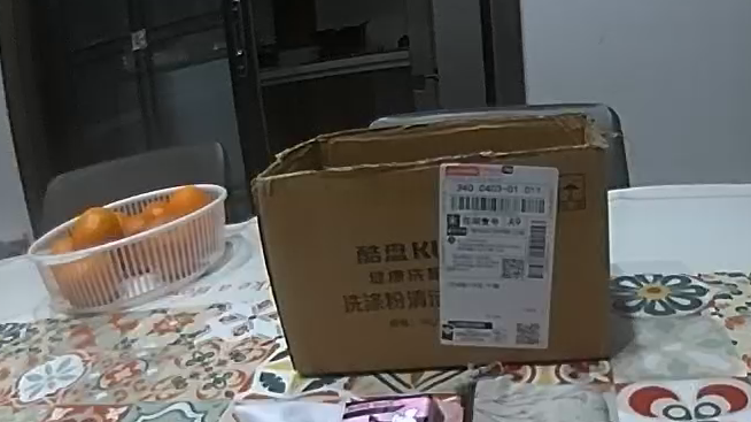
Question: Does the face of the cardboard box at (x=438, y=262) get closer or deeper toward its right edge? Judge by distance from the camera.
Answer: closer

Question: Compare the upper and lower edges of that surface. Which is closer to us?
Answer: upper

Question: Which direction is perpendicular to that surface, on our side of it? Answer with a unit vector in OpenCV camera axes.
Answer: x=-0.22, y=0.29, z=-0.93

